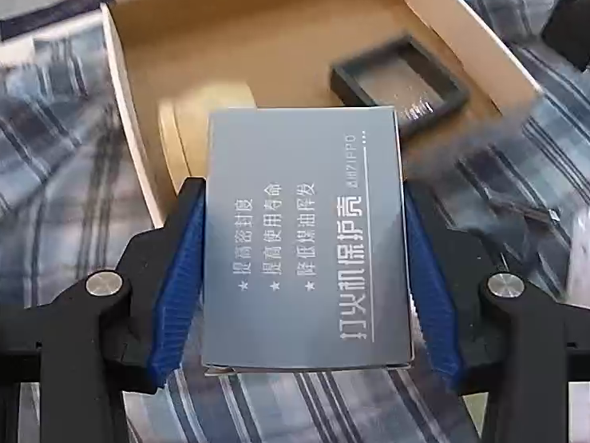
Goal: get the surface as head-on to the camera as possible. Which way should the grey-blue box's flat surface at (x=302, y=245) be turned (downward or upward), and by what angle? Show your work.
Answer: Normal (right, down, forward): (-0.06, -0.18, -0.98)
Result: turn it 8 deg down
